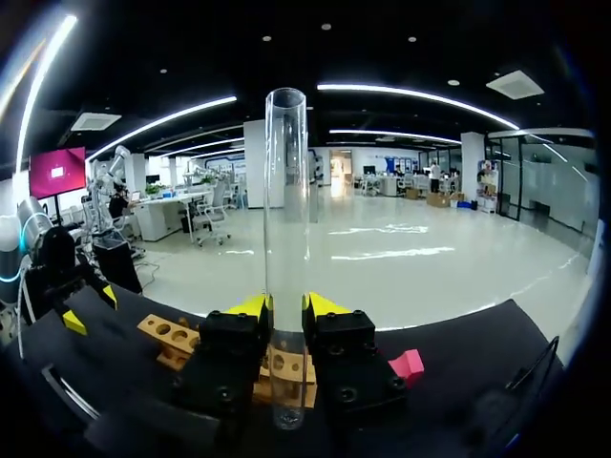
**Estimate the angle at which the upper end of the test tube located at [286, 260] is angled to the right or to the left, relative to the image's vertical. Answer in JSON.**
{"direction": "none", "degrees": 0}

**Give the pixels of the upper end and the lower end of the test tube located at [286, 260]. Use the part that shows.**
[287, 88] and [288, 429]

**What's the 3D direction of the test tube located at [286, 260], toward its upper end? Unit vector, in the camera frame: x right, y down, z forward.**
x=0.00, y=-1.00, z=0.02

